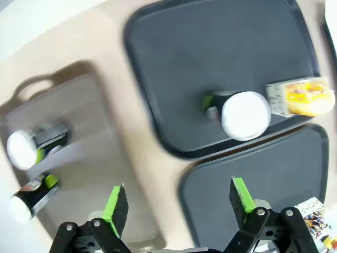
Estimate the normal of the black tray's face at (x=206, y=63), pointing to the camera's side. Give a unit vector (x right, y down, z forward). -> (-0.02, 0.23, -0.97)
